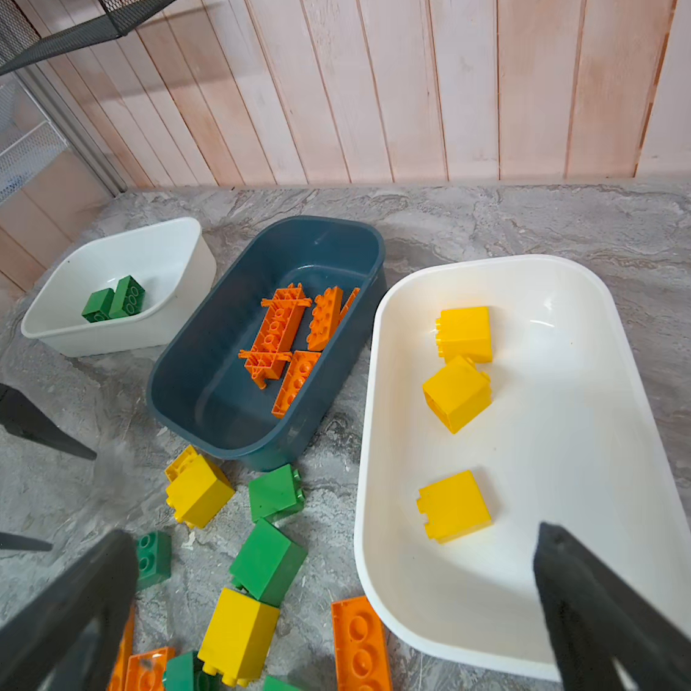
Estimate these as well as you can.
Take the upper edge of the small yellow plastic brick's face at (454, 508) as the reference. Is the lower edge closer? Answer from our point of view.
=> yes
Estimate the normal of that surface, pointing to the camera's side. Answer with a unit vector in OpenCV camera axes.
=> [-0.35, -0.51, -0.79]
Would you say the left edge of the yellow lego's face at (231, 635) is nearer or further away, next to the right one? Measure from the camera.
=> further away
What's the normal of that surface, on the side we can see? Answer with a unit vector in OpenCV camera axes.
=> [-0.30, -0.56, -0.77]
